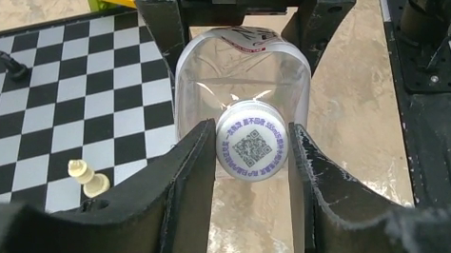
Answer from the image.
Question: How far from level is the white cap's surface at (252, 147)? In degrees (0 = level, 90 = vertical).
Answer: 50 degrees

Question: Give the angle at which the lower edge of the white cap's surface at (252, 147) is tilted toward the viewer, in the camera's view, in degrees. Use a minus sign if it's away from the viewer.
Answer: -24

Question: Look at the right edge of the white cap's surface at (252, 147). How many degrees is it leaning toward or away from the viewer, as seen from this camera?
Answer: 1 degree toward the viewer

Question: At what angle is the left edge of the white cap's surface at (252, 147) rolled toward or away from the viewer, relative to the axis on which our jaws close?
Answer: 1 degree toward the viewer

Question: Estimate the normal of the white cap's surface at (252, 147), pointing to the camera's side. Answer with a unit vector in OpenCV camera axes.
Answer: (-0.08, 0.35, -0.93)

